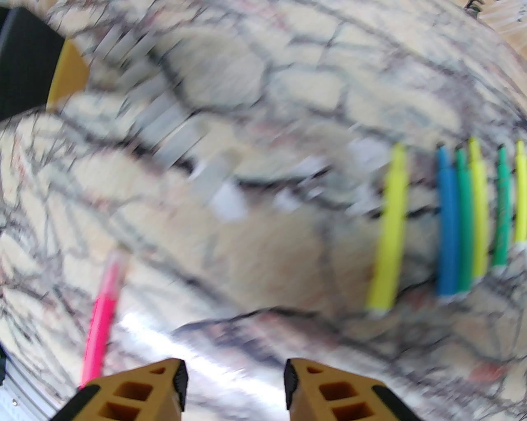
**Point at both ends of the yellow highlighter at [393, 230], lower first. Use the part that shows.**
[378, 316] and [396, 143]

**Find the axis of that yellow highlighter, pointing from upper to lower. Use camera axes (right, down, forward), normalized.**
x=-0.20, y=0.95, z=-0.22

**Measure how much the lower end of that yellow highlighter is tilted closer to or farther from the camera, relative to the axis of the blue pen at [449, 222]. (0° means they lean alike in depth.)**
5° closer

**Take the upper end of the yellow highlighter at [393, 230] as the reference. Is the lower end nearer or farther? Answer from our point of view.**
Nearer

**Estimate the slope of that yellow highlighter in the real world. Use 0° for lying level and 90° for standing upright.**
3°

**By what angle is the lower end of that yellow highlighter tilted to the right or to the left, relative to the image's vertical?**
6° left

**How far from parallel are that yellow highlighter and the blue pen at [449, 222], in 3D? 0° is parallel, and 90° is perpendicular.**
8°

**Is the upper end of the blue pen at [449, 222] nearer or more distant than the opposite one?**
More distant

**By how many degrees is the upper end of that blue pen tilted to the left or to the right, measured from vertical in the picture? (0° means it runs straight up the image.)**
2° left

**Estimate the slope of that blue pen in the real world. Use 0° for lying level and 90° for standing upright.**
0°

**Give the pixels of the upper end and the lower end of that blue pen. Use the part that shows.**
[441, 143] and [445, 301]

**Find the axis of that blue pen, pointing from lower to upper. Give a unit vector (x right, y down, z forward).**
x=0.08, y=-0.98, z=0.19

